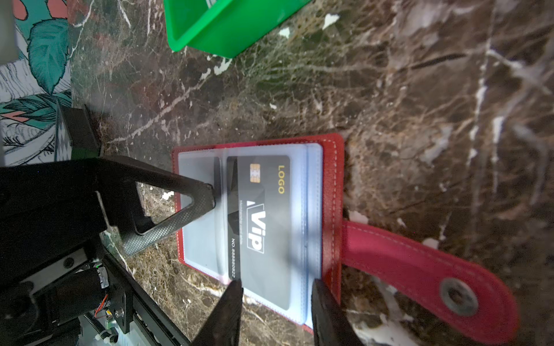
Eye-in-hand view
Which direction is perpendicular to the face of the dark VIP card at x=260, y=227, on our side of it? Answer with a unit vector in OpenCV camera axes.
[-0.58, 0.05, -0.82]
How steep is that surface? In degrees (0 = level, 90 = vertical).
1 degree.
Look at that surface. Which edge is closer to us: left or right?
Right.
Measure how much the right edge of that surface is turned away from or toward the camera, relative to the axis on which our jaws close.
36 degrees toward.
